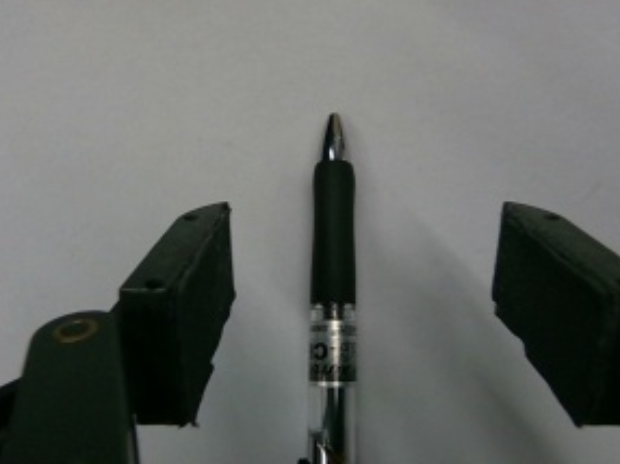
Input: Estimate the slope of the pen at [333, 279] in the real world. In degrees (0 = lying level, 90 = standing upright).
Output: 0 deg
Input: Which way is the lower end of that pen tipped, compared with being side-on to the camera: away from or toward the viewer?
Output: toward
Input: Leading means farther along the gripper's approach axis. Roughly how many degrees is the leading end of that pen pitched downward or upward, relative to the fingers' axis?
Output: 53 deg up
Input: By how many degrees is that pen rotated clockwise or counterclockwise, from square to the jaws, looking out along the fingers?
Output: 1 deg CW
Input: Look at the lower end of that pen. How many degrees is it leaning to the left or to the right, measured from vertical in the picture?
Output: 1 deg left
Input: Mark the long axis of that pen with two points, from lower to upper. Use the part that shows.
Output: [330, 463] and [335, 113]
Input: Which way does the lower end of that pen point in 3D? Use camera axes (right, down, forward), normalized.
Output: x=-0.03, y=0.96, z=-0.26
